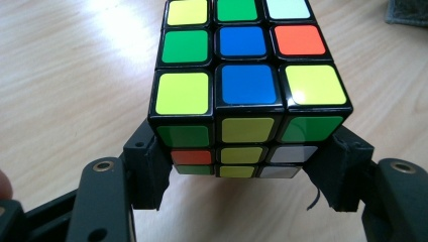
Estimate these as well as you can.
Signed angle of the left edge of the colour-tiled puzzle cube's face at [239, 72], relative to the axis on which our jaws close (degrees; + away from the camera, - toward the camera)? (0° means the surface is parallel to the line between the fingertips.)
3
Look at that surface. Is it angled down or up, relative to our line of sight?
up
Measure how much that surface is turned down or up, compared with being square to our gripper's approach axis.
up by 44°
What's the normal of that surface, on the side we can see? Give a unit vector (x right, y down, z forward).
(-0.05, -0.44, -0.89)
